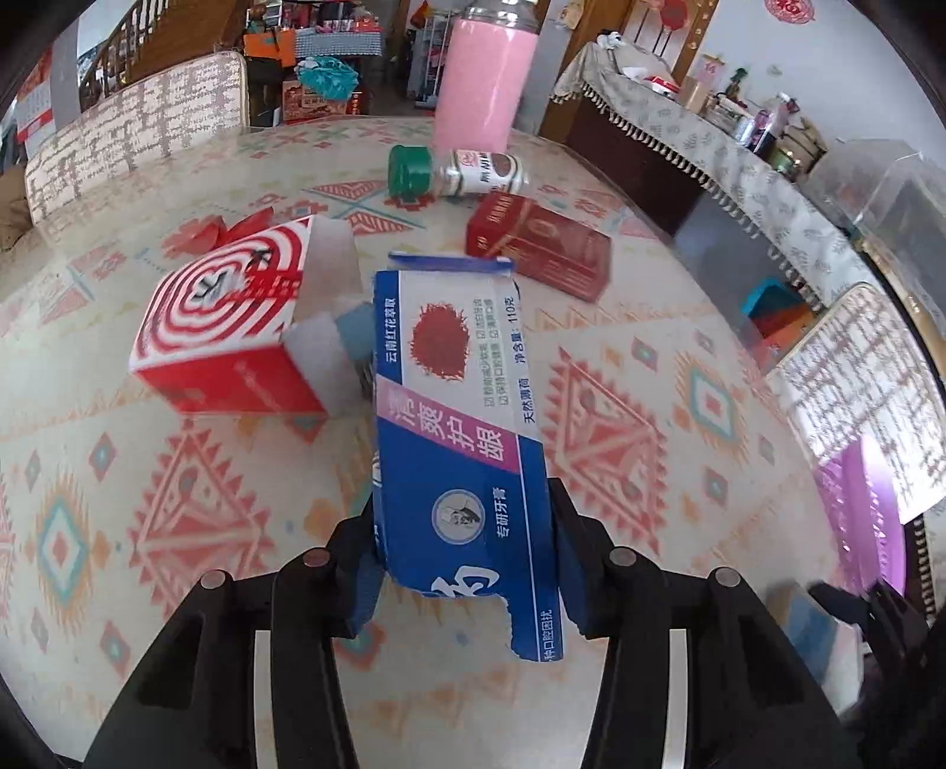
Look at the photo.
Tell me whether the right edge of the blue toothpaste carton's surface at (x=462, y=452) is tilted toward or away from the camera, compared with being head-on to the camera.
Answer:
away from the camera
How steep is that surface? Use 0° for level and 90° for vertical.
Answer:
15 degrees
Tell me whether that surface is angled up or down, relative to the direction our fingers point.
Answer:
up
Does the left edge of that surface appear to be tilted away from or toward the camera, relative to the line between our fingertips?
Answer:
toward the camera
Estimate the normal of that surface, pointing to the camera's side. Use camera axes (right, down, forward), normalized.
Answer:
x=0.19, y=-0.31, z=-0.93
